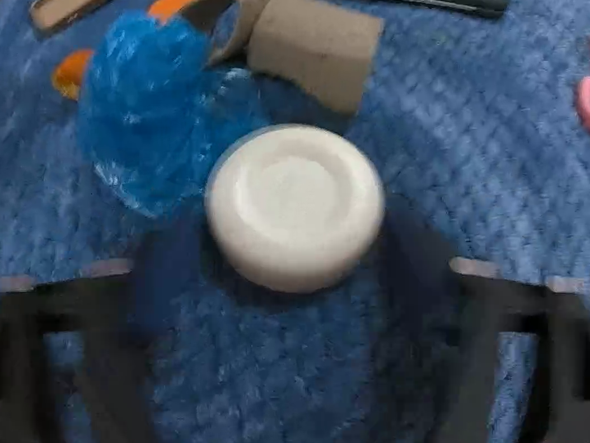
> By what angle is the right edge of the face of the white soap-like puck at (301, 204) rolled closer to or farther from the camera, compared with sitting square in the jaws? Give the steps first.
Normal (right, down, forward): (-0.02, -0.38, -0.92)
Line between the fingertips: (1.00, 0.00, 0.02)
Result: 2 degrees closer.
